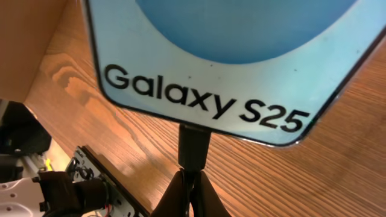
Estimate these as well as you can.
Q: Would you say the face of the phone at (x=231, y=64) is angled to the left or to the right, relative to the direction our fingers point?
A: Left.
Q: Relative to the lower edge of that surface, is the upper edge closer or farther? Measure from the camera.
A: Closer.
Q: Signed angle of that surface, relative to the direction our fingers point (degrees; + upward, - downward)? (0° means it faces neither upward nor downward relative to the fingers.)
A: -10
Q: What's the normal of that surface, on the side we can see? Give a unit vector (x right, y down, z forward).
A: x=-0.15, y=0.56, z=-0.82
